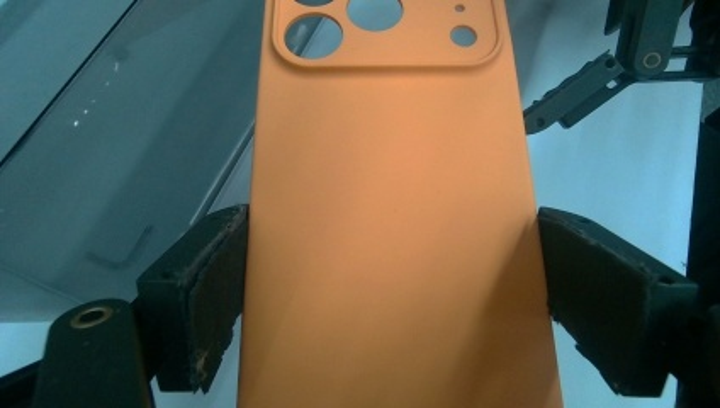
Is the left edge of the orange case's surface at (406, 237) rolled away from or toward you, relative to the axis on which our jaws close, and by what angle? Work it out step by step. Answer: Normal (right, down, forward): [0.02, -0.29, -0.96]
Line between the fingertips: [1.00, 0.00, 0.00]
Result: 1° toward me
